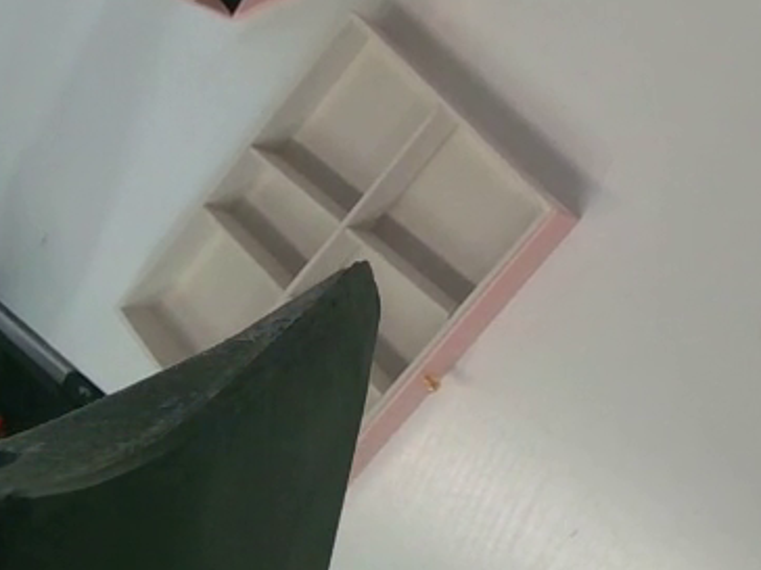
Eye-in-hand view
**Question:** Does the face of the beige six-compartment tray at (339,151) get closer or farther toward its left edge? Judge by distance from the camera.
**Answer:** farther

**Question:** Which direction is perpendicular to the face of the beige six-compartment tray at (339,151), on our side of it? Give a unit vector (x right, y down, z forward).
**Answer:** x=-0.54, y=-0.06, z=-0.84

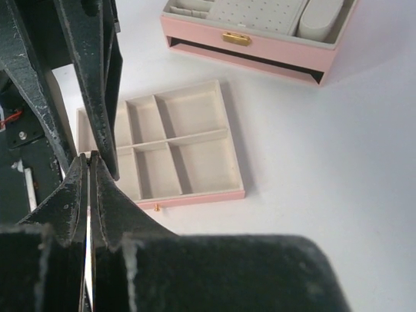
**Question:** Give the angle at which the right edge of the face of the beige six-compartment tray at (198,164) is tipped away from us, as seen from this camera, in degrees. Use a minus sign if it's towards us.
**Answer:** -3

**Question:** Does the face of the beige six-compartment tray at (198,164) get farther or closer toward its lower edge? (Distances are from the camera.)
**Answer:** closer

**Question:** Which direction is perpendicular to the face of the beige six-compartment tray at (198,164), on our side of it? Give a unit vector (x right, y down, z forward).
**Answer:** x=-0.02, y=-0.35, z=-0.93

